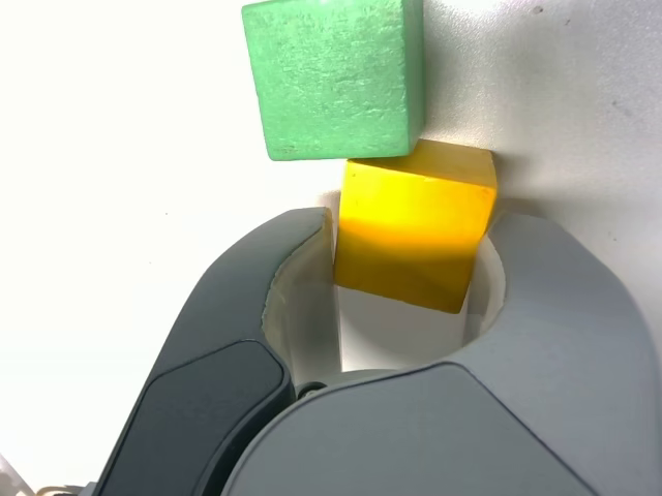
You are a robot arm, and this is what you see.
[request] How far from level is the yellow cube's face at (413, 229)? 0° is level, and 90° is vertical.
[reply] 4°.
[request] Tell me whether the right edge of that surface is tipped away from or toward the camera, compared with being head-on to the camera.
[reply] Toward.
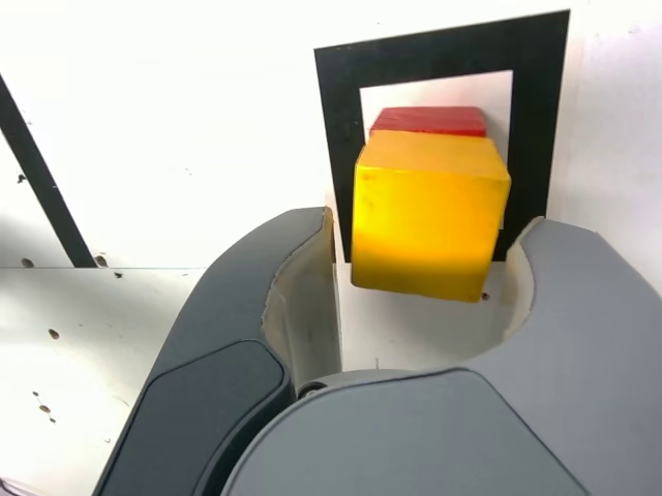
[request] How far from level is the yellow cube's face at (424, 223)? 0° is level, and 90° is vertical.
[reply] 9°.
